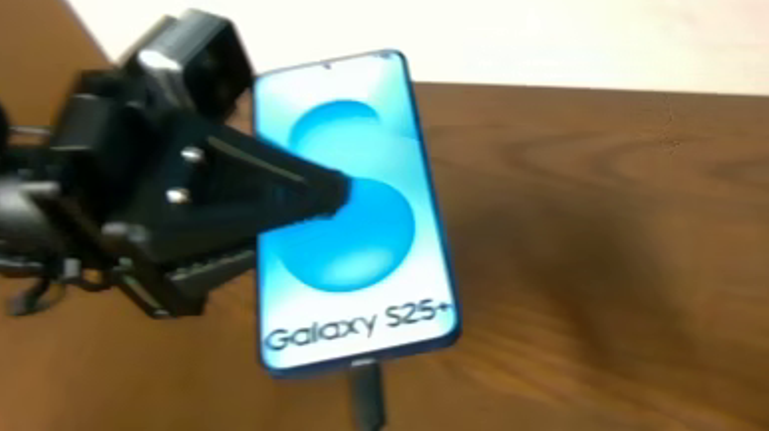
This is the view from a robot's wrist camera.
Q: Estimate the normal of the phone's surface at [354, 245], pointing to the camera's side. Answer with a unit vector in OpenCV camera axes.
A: [-0.18, -0.57, -0.80]
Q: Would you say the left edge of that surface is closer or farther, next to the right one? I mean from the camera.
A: Farther.
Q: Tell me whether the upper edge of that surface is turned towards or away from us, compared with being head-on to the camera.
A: Away.
